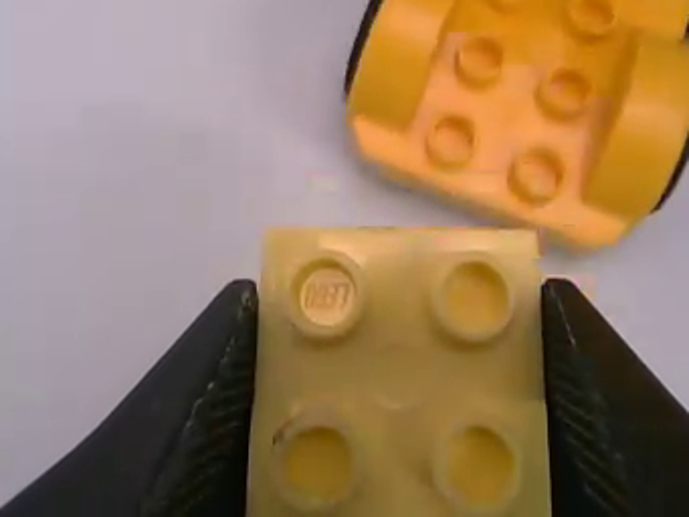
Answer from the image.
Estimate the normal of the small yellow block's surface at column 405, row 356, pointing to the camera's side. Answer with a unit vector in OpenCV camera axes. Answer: [-0.07, -0.03, -1.00]
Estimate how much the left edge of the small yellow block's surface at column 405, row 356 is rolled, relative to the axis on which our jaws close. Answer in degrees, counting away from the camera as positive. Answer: 1
